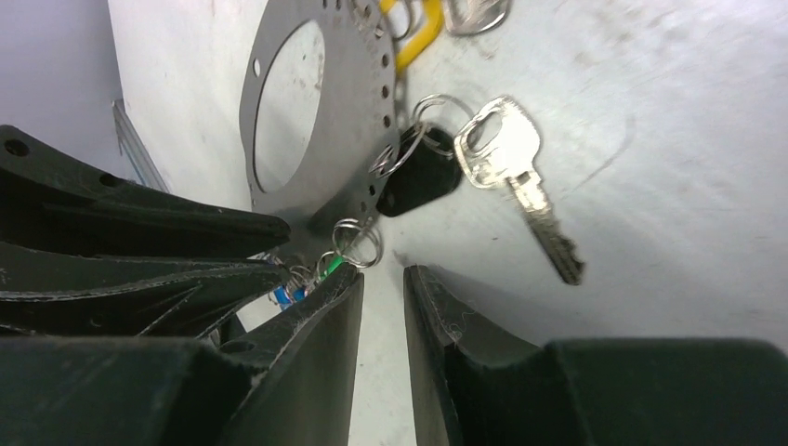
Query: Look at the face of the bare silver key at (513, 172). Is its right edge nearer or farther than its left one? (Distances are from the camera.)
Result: Nearer.
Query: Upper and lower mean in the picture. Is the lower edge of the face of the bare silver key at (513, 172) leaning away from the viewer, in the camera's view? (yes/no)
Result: Yes.
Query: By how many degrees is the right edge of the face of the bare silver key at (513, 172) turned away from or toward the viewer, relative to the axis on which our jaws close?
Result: Toward by 48 deg.
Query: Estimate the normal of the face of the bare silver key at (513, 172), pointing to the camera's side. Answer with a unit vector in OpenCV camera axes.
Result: [-0.73, 0.24, -0.63]
